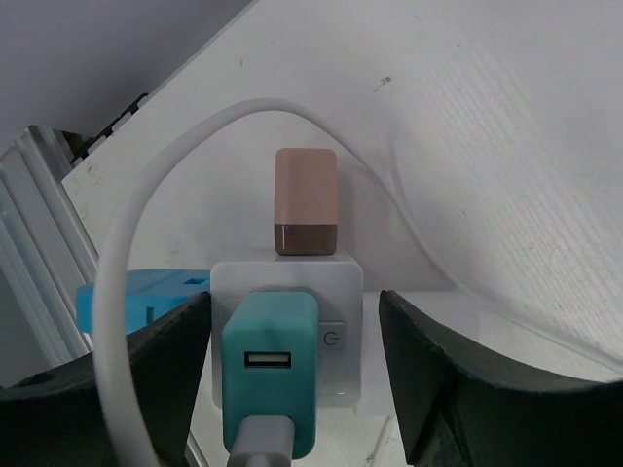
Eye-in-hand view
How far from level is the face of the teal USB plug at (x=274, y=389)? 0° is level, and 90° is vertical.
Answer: 25°
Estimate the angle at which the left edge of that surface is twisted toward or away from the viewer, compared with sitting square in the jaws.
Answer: 4° toward
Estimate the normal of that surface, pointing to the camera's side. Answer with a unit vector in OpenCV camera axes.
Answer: x=0.06, y=-0.07, z=-1.00
